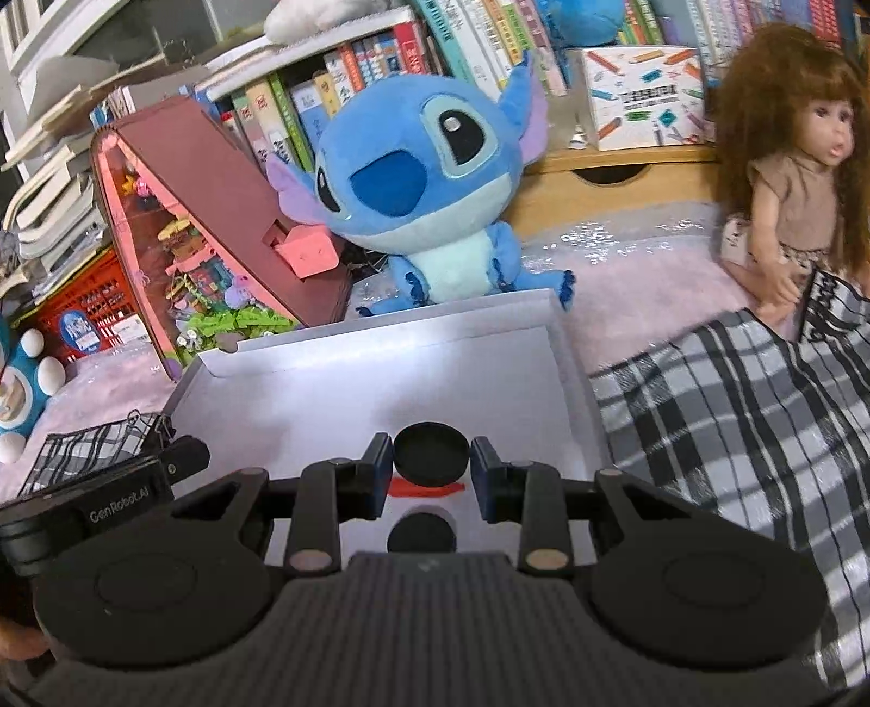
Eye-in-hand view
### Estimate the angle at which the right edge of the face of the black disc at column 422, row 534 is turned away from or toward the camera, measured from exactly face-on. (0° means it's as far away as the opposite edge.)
18 degrees toward

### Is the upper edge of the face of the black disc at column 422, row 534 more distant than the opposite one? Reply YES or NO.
YES

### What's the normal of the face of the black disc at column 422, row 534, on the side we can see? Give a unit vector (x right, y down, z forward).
[-0.27, -0.69, -0.67]

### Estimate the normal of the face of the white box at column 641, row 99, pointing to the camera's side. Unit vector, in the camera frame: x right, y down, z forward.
[-0.03, 0.63, -0.77]

